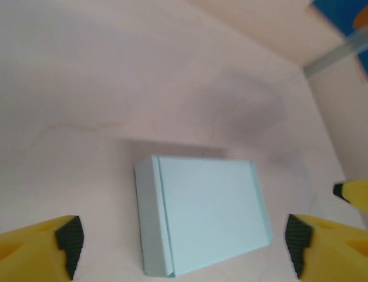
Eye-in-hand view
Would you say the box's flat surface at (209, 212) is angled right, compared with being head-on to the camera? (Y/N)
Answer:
Y
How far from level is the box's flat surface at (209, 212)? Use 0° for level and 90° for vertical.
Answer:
0 deg.
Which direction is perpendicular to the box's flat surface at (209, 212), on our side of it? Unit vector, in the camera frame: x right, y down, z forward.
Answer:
[0.60, -0.36, -0.72]
